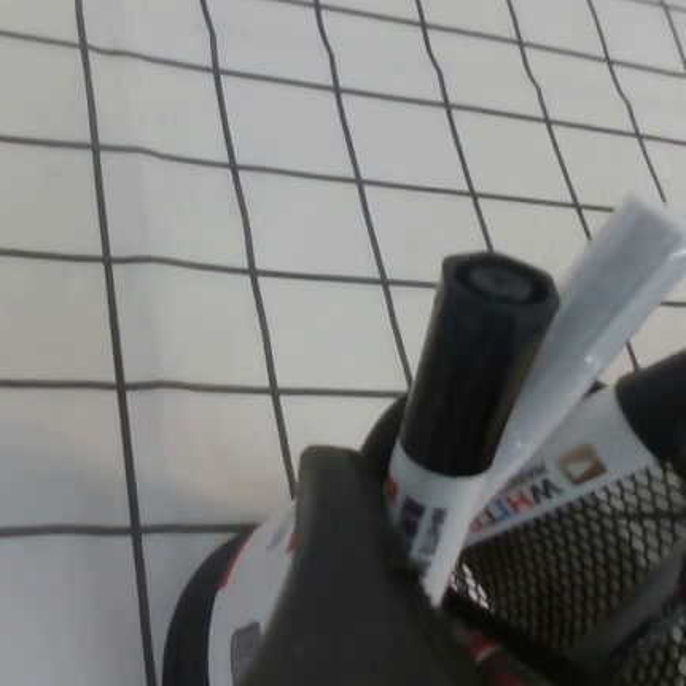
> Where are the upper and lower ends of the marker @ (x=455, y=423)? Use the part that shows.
(x=504, y=256) and (x=407, y=592)
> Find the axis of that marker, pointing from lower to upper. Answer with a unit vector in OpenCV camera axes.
(0.15, -0.81, -0.57)
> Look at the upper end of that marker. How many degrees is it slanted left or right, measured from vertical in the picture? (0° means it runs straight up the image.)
Right by 16 degrees.
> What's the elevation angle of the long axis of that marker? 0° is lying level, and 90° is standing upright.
59 degrees.
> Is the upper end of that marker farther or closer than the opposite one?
Closer.
